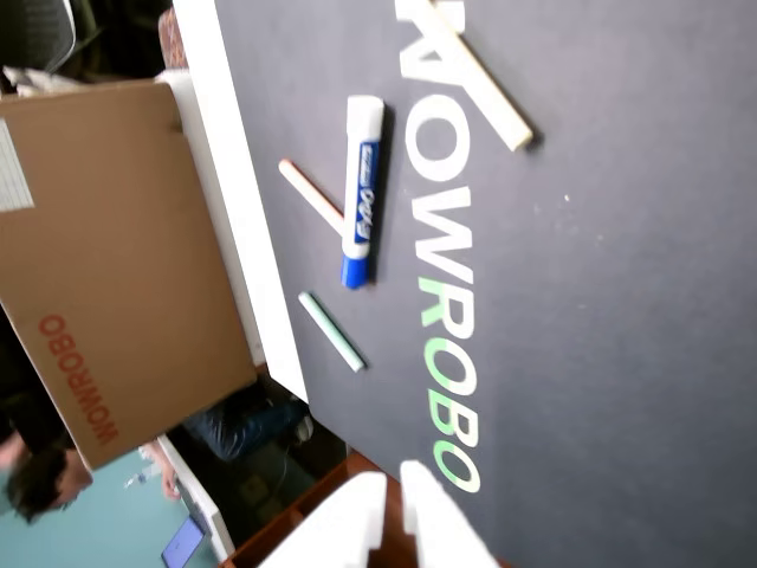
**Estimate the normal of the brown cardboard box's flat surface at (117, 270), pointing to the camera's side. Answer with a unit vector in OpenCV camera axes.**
(0.70, 0.21, -0.69)

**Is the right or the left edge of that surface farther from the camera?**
The right edge

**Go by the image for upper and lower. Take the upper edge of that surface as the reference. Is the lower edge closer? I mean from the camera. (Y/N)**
N

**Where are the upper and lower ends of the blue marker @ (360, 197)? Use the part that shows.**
(367, 95) and (353, 288)

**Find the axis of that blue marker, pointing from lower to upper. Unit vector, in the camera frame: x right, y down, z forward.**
(0.10, -0.80, -0.59)

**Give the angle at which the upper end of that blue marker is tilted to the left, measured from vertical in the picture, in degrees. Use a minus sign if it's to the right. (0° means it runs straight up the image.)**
-4

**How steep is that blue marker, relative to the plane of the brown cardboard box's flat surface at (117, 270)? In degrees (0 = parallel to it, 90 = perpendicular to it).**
18°

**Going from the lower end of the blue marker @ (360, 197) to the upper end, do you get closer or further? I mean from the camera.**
Closer

